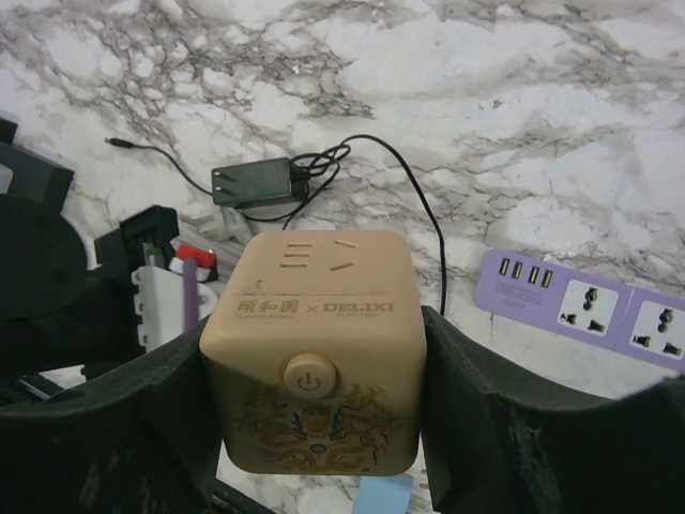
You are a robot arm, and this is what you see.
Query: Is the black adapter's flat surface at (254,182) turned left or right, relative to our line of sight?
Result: Left.
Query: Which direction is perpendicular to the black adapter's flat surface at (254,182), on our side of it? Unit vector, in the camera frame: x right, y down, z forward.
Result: x=-0.25, y=-0.03, z=-0.97
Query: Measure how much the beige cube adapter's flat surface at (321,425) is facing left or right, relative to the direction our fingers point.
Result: 0 degrees.
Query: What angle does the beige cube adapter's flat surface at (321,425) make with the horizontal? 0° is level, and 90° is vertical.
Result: 31 degrees.
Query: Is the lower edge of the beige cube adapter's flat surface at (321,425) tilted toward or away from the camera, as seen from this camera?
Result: Away from the camera.
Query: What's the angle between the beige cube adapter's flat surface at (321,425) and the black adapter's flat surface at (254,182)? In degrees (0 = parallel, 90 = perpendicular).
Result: 31 degrees.
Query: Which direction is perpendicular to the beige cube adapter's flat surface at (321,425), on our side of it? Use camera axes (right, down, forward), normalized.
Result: x=-0.01, y=0.45, z=-0.89
